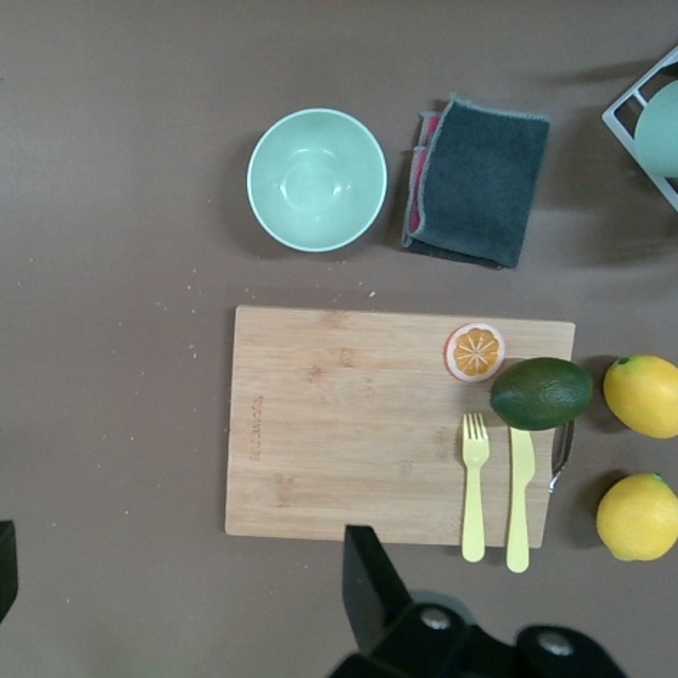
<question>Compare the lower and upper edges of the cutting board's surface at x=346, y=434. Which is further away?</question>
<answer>lower</answer>
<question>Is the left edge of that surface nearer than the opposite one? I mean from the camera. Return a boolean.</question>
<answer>true</answer>
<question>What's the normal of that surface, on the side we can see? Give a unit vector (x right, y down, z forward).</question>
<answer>[0.18, 0.18, -0.97]</answer>
